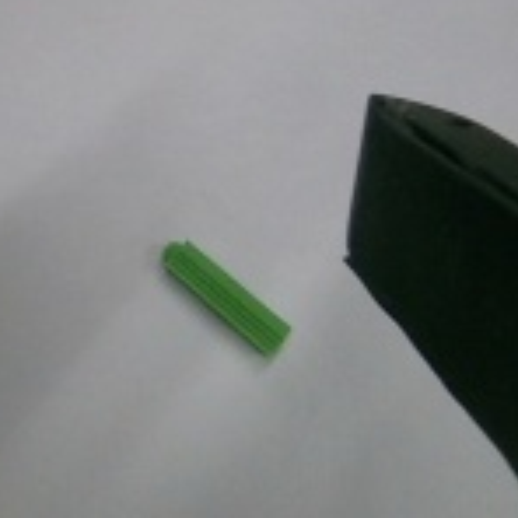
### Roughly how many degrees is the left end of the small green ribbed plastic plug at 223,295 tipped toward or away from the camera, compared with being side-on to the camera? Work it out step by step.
Ends: left 169,247; right 281,346
Axis, right to left (right, down, forward): x=-0.75, y=-0.66, z=-0.05
Result: 3° toward the camera

